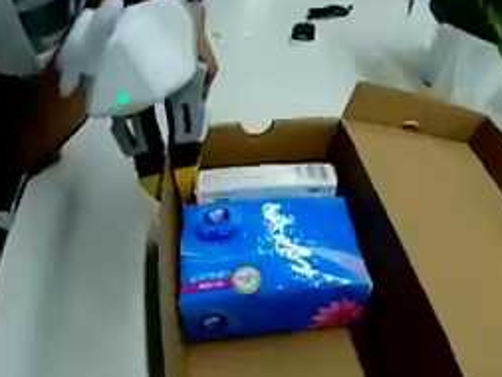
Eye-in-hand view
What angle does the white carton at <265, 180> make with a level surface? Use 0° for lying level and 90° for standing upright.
0 deg
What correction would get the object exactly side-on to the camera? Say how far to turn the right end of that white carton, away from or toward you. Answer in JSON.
{"turn": "toward", "degrees": 6}
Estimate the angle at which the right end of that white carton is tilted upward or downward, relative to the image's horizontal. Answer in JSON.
{"direction": "up", "degrees": 4}
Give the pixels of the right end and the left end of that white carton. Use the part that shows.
<336, 178> and <195, 186>
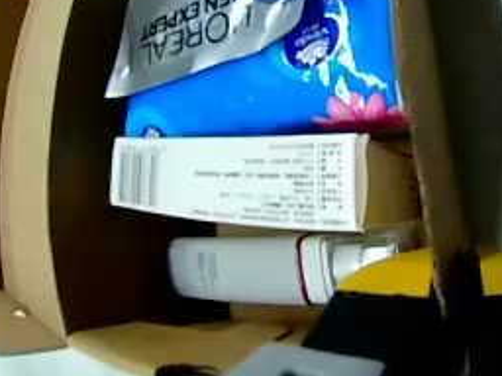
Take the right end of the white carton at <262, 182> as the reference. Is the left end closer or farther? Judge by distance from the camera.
Farther
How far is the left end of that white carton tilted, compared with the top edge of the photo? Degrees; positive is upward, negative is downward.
0
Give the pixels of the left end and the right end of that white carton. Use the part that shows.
<110, 175> and <417, 178>
